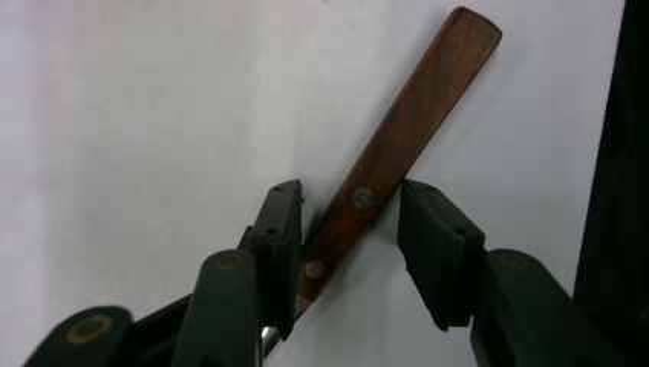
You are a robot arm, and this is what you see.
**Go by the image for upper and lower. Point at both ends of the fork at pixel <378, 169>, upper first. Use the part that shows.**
<479, 14> and <288, 307>

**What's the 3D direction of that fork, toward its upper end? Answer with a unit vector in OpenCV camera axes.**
x=0.53, y=-0.84, z=-0.14

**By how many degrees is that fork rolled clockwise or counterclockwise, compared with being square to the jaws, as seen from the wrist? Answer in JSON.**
{"direction": "clockwise", "degrees": 32}

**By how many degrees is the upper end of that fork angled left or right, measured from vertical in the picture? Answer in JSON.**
{"direction": "right", "degrees": 33}

